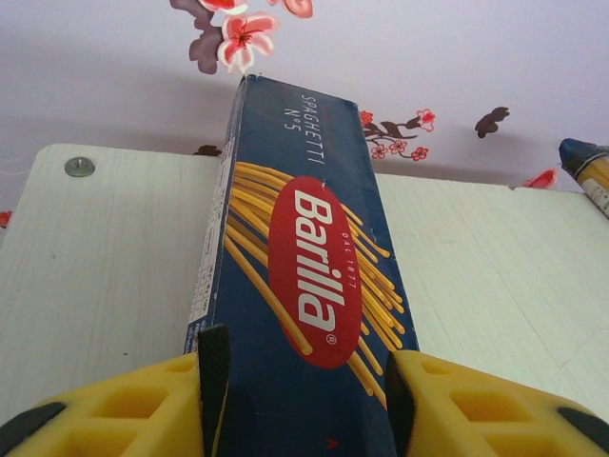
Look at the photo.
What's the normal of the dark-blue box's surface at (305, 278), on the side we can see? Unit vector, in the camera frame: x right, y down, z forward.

x=0.30, y=-0.64, z=-0.71

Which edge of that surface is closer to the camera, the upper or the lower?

Lower

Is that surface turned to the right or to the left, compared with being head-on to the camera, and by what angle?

21° right

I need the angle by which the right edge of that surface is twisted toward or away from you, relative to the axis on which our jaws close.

18° away

